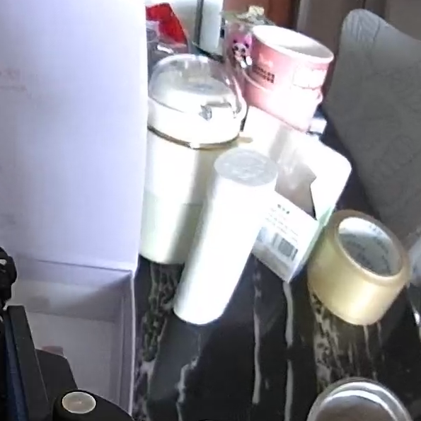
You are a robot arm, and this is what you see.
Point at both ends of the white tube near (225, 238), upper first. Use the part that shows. (254, 149) and (190, 324)
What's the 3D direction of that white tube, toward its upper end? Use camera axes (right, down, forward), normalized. x=0.25, y=-0.79, z=-0.56
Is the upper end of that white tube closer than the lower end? yes
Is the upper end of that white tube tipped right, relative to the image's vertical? yes
